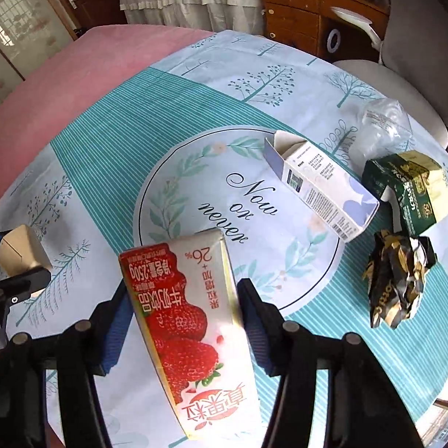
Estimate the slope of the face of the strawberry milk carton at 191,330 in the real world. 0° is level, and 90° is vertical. 22°
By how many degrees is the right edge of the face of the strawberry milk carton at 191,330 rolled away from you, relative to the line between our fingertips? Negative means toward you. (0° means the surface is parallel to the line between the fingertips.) -1
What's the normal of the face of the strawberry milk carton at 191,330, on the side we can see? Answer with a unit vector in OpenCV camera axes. (0.15, -0.07, -0.99)
